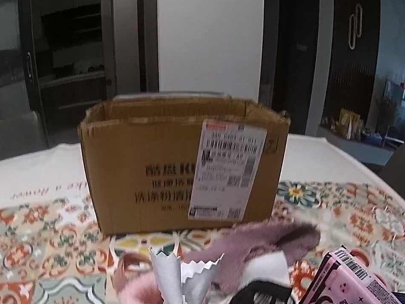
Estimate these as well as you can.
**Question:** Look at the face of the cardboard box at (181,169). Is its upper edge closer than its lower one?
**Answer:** yes

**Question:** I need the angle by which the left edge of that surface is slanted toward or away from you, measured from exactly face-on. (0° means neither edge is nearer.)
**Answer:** 6° toward me

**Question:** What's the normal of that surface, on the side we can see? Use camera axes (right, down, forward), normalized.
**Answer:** [0.17, 0.37, -0.91]

